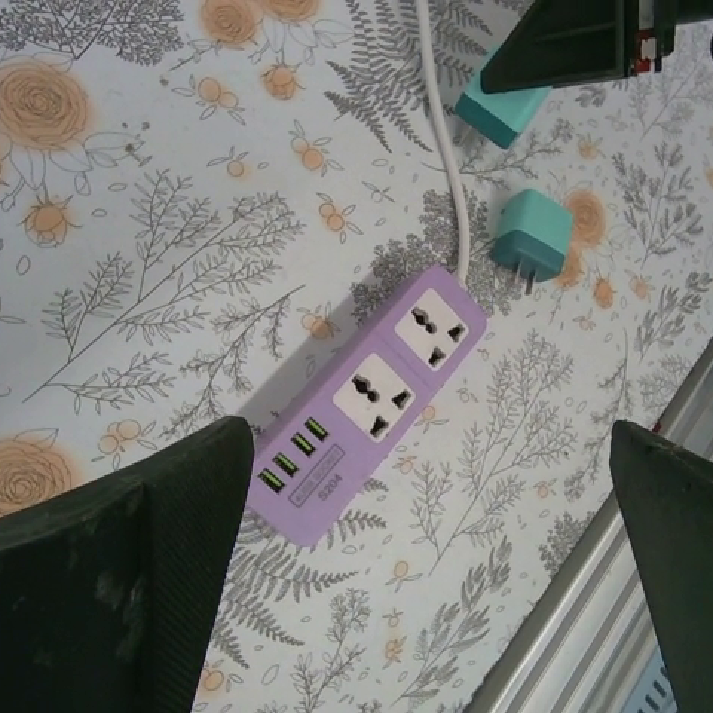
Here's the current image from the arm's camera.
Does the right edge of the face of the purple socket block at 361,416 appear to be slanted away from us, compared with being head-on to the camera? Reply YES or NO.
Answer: YES
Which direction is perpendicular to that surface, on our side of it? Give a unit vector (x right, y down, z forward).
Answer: [0.35, -0.10, -0.93]
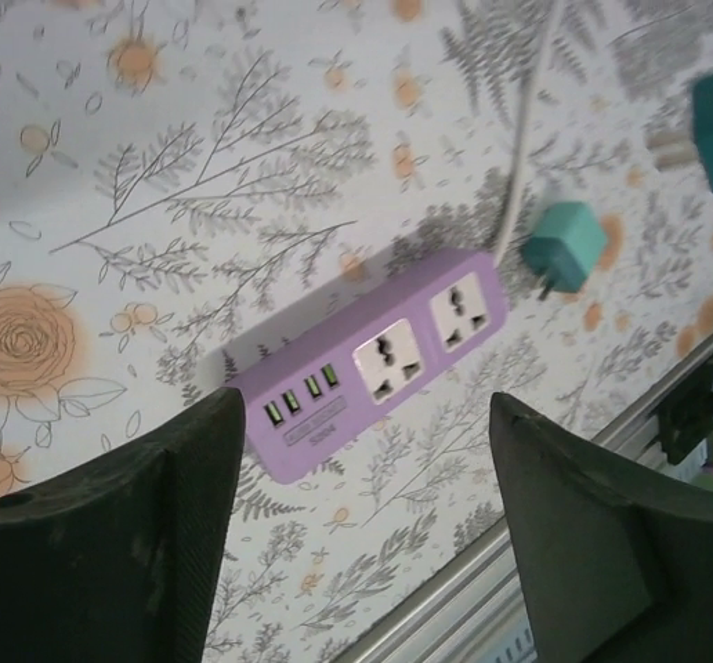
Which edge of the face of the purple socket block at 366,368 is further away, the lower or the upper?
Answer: Lower.
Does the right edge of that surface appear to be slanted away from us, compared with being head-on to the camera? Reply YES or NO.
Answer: YES
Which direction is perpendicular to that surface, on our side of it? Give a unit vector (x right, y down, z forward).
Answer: [0.51, 0.18, -0.84]
